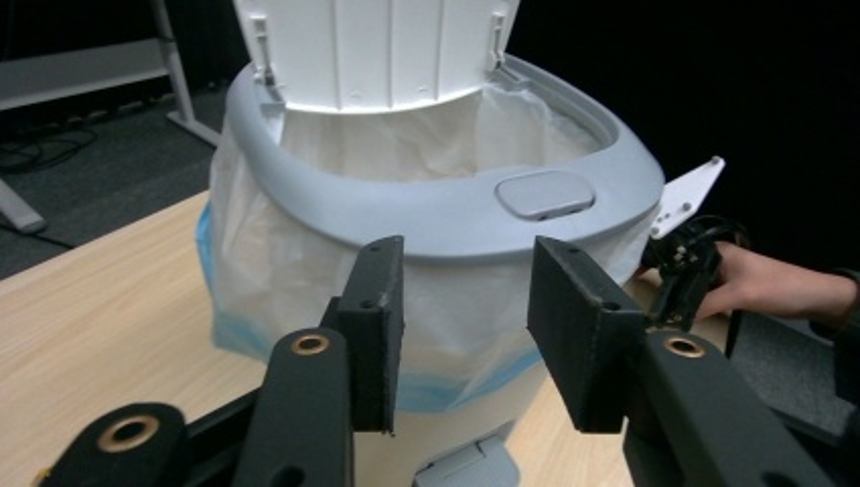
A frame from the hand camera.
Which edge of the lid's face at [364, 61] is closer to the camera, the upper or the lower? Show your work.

Normal (right, down, forward): (0.46, 0.53, -0.71)
Result: the upper edge

